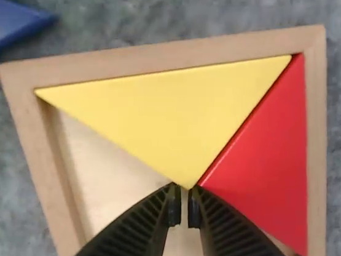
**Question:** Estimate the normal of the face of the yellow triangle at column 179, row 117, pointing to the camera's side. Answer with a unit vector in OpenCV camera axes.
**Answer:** x=0.14, y=0.26, z=-0.95

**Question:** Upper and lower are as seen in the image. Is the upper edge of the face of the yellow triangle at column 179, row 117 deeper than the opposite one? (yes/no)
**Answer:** no

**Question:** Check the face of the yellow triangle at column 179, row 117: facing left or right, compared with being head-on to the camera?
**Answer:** right

